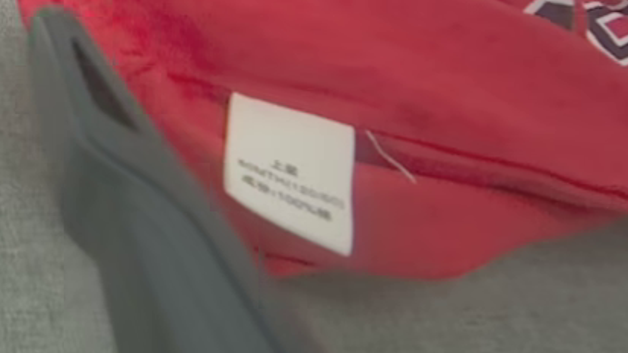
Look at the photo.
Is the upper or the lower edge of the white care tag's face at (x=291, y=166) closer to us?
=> lower
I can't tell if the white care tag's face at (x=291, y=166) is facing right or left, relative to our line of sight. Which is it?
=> right
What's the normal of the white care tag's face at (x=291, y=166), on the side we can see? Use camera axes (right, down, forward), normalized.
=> x=0.50, y=-0.49, z=-0.71
